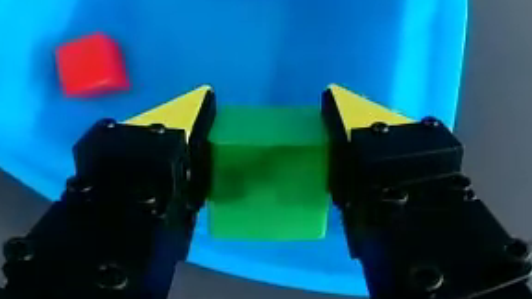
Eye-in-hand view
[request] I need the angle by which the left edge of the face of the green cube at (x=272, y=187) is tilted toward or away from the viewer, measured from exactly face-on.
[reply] Toward the viewer by 4 degrees
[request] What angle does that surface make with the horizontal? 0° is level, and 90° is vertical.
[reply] 27 degrees
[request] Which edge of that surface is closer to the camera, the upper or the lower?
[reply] The upper edge
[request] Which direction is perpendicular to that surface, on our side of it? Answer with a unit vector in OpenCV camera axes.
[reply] x=0.05, y=0.47, z=-0.88
